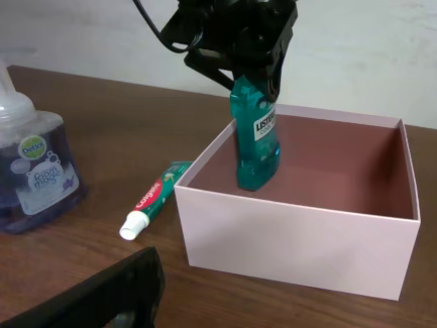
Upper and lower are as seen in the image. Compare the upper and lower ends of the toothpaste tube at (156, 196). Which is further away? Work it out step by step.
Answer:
Ends: lower (124, 238); upper (184, 158)
Axis, upper to lower (right, down, forward): [-0.26, 0.51, -0.82]
Result: The upper end
